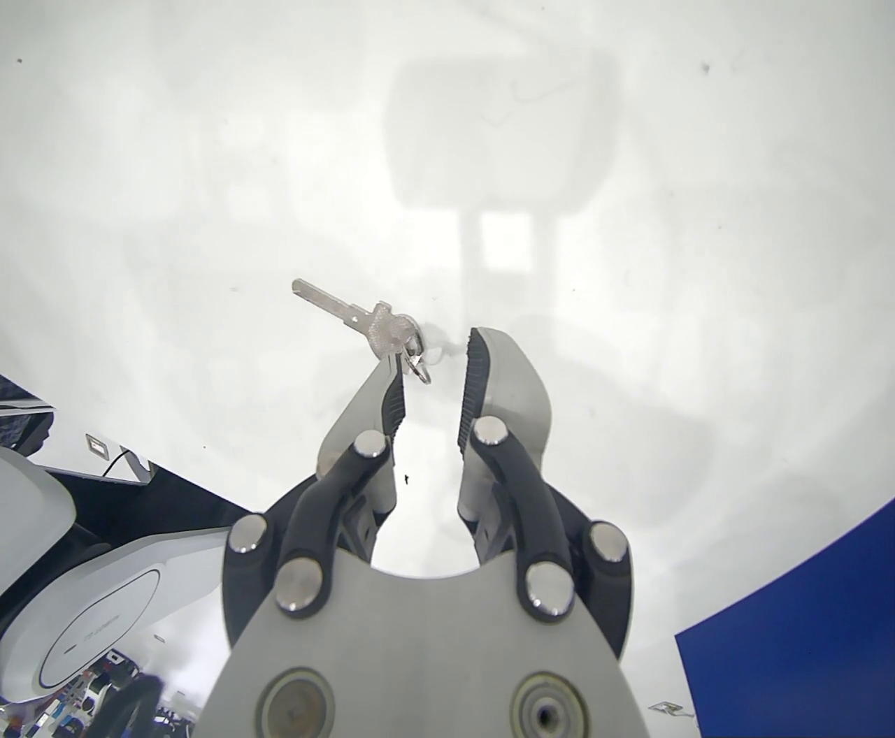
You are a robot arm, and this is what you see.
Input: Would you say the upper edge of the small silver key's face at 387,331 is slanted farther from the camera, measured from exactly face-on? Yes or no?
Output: no
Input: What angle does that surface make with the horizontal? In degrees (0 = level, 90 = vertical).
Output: 10 degrees
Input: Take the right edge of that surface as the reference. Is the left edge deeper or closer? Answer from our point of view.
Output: deeper
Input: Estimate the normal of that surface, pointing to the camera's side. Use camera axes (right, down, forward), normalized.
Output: x=-0.23, y=0.33, z=-0.91
